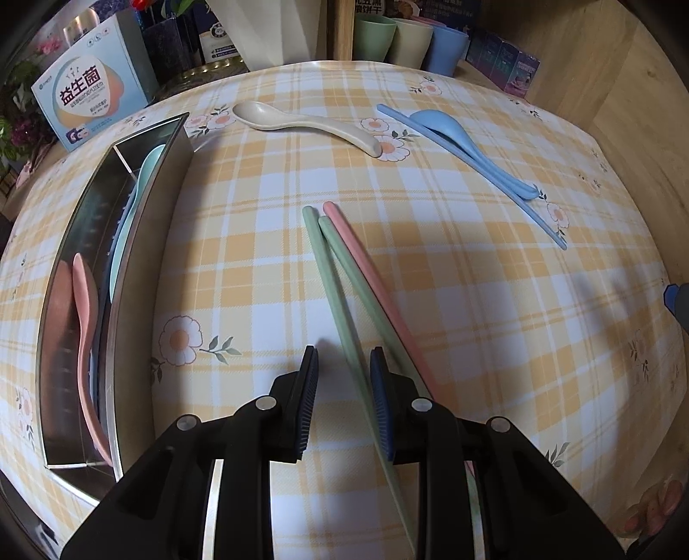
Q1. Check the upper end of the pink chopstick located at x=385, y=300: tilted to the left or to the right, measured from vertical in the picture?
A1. to the left

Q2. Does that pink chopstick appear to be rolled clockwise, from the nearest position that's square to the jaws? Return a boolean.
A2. false

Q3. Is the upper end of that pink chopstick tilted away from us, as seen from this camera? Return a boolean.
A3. true

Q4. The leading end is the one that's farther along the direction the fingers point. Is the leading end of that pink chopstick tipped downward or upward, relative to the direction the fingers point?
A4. upward

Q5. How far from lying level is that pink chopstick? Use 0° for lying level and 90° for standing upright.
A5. 0°

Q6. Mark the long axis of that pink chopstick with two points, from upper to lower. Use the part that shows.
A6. x=327, y=201 and x=440, y=401

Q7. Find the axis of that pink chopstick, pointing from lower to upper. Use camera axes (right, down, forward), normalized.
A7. x=-0.44, y=-0.82, z=0.37

